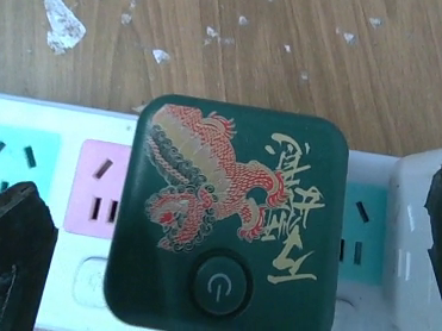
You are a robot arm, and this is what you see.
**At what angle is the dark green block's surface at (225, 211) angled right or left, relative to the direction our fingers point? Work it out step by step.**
Normal (right, down, forward): x=-0.01, y=-0.04, z=-1.00
Fingers: x=0.03, y=-0.65, z=0.76
Result: 3° right

